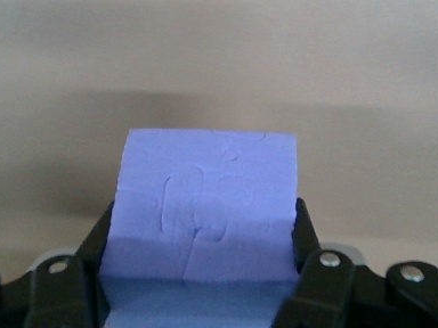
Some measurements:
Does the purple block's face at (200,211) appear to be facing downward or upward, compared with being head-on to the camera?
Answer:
Upward.
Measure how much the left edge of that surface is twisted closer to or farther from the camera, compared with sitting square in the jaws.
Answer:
Closer to the camera by 1°.
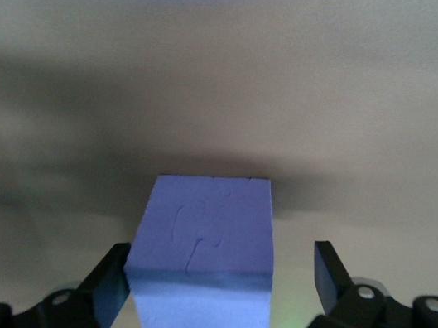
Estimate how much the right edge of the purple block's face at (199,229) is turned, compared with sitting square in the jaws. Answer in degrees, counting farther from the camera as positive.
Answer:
2
